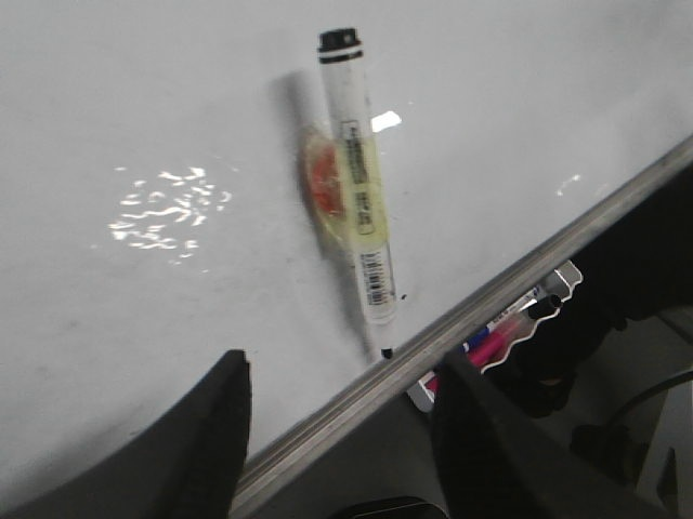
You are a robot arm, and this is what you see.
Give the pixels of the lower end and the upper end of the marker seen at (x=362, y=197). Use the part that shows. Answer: (x=385, y=357) and (x=338, y=29)
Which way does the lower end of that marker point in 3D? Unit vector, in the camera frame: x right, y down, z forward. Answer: (0.15, 0.87, 0.47)
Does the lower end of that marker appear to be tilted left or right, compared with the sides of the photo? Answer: right
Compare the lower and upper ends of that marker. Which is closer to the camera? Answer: upper
